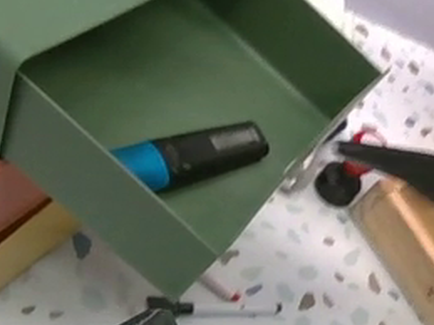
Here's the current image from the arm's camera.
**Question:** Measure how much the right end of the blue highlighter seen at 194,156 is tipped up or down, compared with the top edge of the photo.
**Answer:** 14 deg up.

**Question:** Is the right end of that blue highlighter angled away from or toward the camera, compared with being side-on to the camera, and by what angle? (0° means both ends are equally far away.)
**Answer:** 37 deg away from the camera.

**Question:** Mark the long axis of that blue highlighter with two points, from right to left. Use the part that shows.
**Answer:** 266,138 and 117,175

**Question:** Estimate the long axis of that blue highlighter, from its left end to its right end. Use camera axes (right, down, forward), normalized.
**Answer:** [0.76, -0.21, 0.62]

